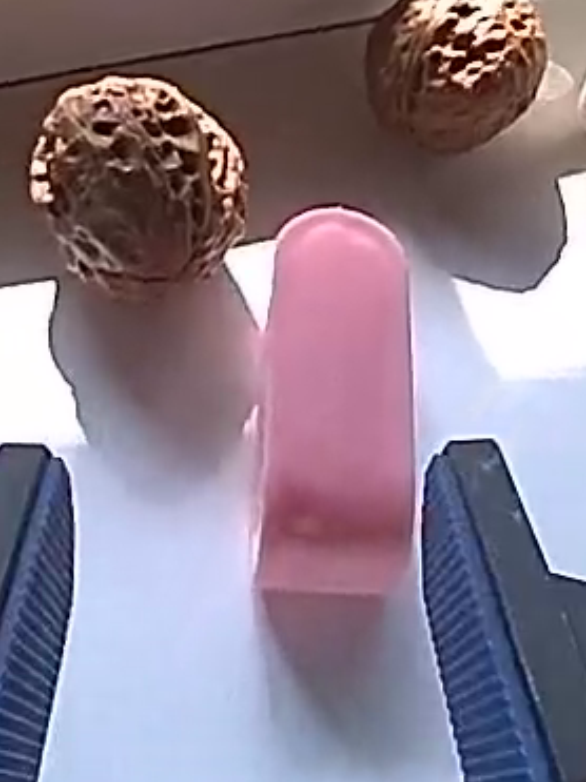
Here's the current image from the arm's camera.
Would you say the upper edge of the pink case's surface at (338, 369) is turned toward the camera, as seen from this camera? no
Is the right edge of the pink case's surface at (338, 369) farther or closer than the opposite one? farther
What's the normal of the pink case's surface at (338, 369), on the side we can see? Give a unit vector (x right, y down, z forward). [0.13, -0.44, -0.89]
